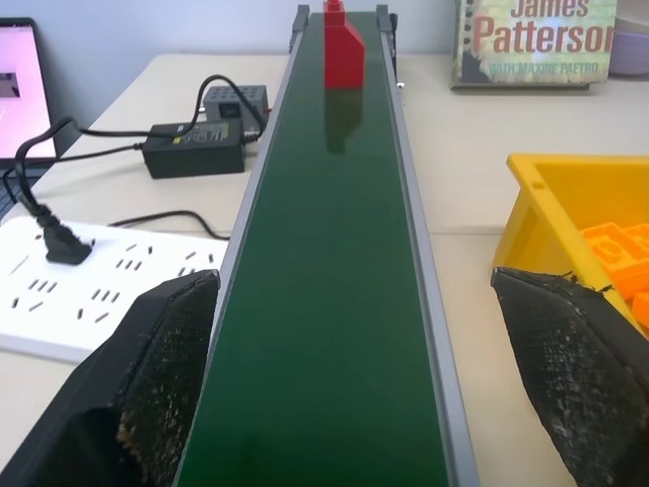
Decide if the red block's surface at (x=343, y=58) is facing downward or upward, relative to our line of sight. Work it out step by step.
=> Normal (right, down, forward): x=-0.04, y=0.66, z=-0.75
Result: down
